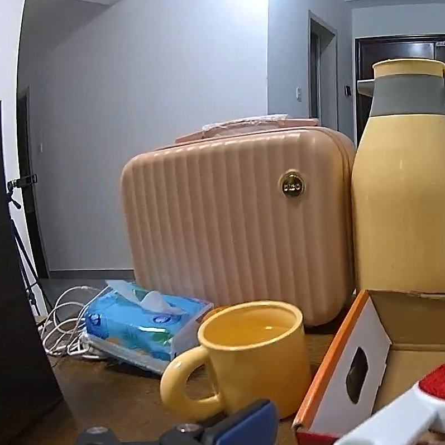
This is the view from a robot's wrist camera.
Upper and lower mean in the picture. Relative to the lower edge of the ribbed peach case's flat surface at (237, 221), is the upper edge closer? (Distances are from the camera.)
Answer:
yes
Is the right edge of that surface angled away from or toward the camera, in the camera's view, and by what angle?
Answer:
toward the camera by 27 degrees
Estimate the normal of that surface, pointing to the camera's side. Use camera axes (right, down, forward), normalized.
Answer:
x=-0.47, y=0.21, z=-0.86
